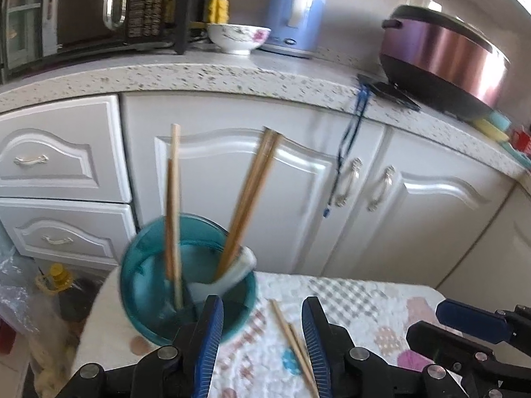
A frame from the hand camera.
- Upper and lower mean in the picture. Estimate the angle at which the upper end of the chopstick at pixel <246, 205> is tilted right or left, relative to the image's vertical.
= 20° right
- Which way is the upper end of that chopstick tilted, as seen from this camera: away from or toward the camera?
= toward
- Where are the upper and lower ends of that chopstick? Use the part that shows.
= <273, 130> and <219, 281>
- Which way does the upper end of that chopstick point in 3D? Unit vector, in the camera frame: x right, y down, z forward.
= x=0.34, y=-0.90, z=-0.26
